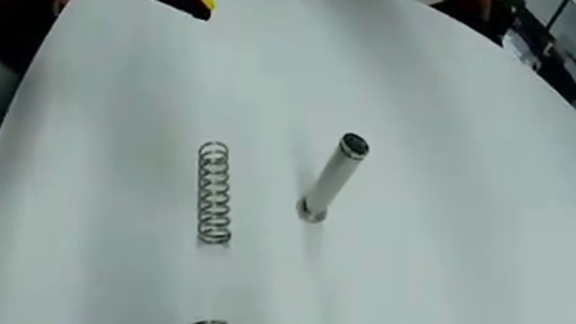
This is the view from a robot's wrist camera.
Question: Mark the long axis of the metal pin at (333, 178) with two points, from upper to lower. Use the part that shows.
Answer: (360, 137) and (304, 219)

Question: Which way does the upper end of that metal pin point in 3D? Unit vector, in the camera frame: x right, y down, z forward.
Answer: (0.24, -0.56, -0.79)

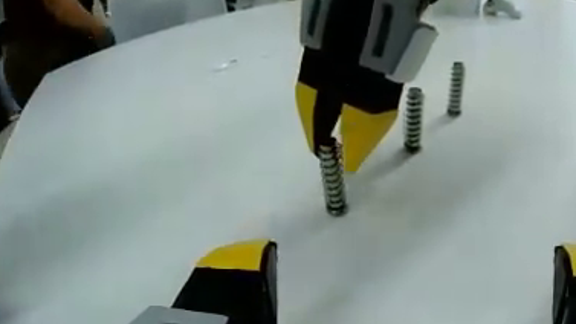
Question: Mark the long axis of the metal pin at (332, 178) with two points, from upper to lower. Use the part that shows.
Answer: (328, 141) and (338, 215)

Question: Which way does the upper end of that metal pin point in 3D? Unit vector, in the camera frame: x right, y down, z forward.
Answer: (-0.16, -0.82, -0.56)

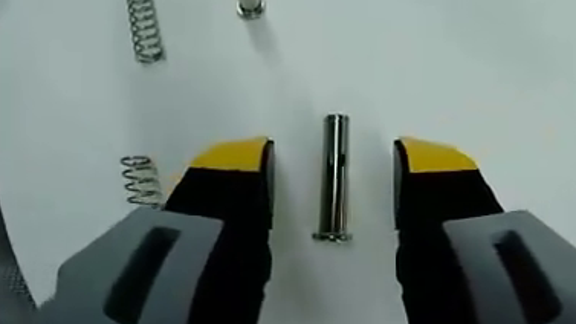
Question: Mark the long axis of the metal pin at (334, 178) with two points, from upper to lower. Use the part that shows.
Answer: (336, 113) and (332, 242)

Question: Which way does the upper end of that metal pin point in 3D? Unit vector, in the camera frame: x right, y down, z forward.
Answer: (0.07, -0.99, 0.09)

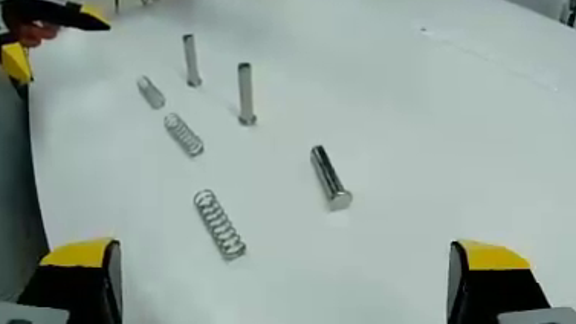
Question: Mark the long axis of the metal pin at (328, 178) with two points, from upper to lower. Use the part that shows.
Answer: (314, 147) and (343, 209)

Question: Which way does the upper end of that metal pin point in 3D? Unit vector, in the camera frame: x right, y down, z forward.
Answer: (-0.27, -0.71, 0.64)

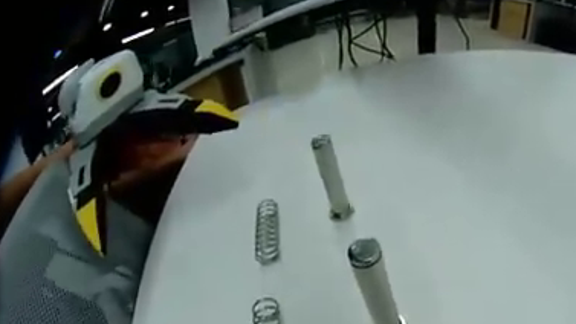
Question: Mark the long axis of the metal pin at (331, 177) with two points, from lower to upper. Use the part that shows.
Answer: (344, 218) and (319, 135)

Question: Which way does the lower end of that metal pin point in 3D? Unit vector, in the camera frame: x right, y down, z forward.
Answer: (0.35, 0.82, 0.45)

